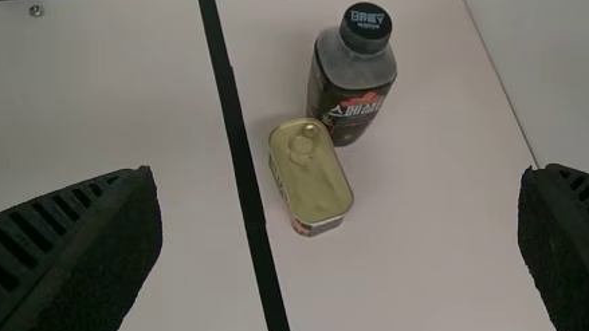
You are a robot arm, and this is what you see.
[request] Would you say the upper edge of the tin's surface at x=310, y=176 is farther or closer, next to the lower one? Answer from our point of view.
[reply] Farther
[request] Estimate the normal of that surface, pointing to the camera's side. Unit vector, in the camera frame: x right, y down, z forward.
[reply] x=0.02, y=-0.38, z=-0.92
